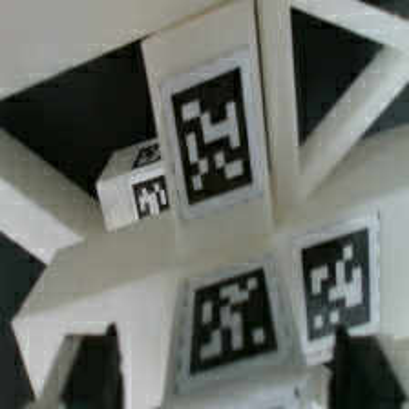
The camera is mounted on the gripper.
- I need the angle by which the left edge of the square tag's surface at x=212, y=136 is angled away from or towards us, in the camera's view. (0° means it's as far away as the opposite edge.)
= away by 2 degrees
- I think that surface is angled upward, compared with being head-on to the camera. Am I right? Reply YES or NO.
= NO
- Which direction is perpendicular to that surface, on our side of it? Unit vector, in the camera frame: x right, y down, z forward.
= (-0.05, 0.40, -0.92)
